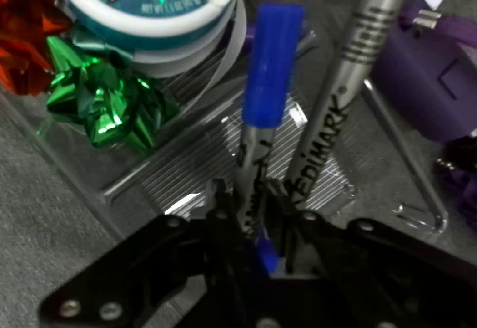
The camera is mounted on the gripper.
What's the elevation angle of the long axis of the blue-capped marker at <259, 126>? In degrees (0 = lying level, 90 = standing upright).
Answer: 23°
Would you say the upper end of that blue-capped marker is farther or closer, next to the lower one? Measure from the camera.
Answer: closer
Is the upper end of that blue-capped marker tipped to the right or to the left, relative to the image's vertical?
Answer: right
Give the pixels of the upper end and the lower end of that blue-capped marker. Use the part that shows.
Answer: <281, 4> and <239, 237>
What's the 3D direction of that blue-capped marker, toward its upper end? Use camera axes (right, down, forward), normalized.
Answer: (0.12, -0.83, -0.55)
